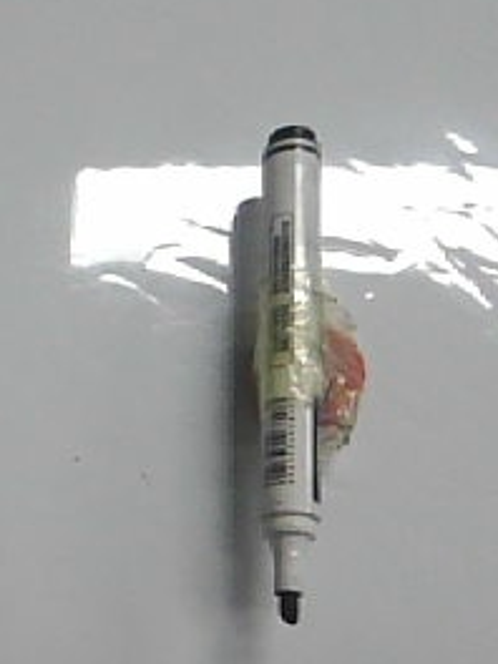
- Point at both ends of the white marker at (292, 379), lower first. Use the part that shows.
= (289, 622) and (296, 126)
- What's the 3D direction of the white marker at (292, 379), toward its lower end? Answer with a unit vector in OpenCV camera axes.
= (-0.01, 0.90, -0.43)
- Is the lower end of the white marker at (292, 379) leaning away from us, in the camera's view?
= Nope.
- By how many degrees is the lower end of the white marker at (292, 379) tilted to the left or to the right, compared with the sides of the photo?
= 1 deg to the left.
